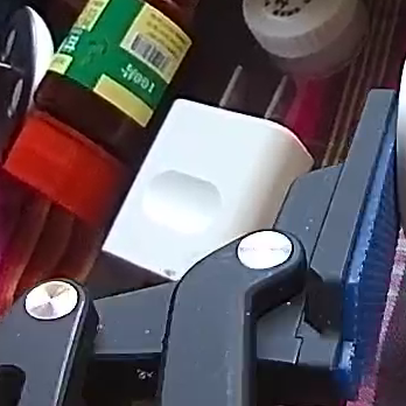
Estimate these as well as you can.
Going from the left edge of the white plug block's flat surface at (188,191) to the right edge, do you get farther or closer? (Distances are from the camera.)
closer

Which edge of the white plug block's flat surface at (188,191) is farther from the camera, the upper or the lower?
upper

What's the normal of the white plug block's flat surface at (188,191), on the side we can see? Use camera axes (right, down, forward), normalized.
[-0.46, -0.39, -0.80]

